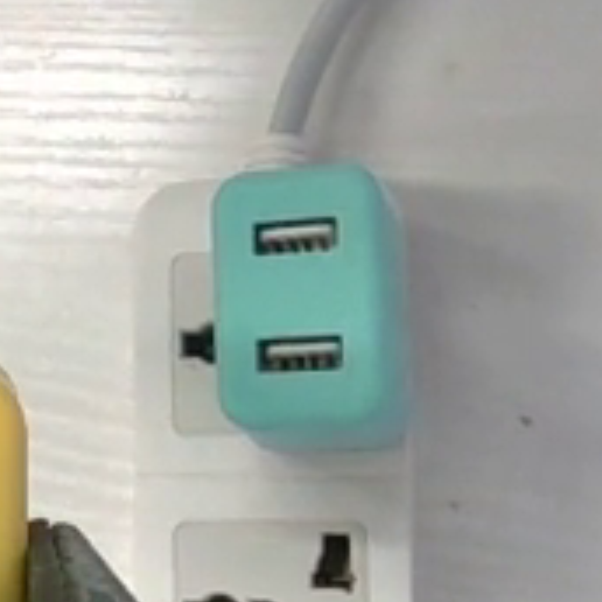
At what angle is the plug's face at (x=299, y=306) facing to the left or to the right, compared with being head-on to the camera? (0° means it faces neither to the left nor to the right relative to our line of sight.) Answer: left by 6 degrees
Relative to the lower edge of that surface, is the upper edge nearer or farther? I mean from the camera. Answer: farther
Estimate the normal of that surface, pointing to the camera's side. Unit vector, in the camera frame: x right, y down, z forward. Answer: x=-0.11, y=-0.16, z=-0.98
